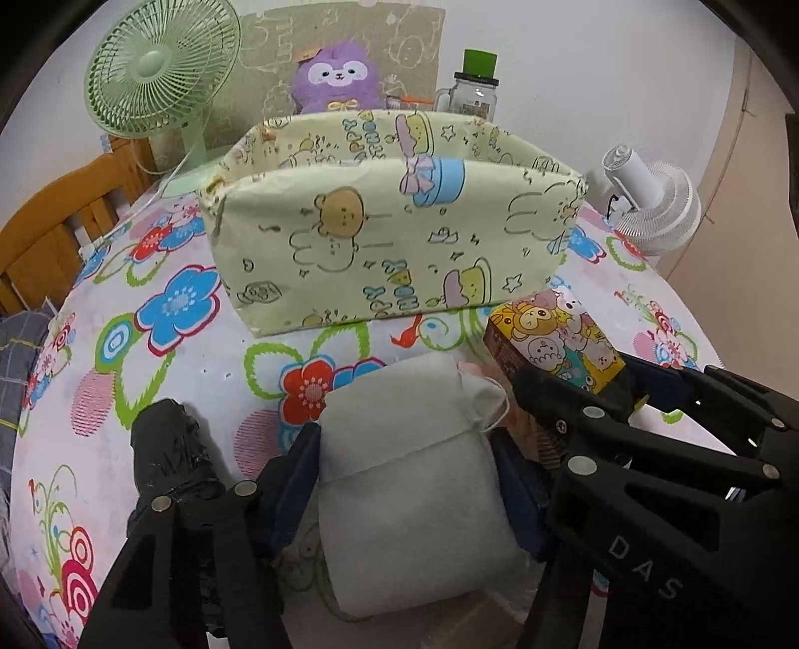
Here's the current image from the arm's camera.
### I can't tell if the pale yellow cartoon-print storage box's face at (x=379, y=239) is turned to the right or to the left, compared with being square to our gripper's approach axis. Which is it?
Right.

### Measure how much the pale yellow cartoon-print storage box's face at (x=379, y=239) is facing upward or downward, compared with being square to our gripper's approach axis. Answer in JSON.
{"direction": "down", "degrees": 41}

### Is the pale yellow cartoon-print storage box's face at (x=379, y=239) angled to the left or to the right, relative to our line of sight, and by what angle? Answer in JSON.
{"direction": "right", "degrees": 14}

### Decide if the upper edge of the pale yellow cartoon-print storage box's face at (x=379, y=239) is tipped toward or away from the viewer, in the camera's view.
Toward.

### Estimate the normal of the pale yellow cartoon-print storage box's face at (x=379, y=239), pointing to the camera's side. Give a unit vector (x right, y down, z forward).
x=0.24, y=0.77, z=-0.59

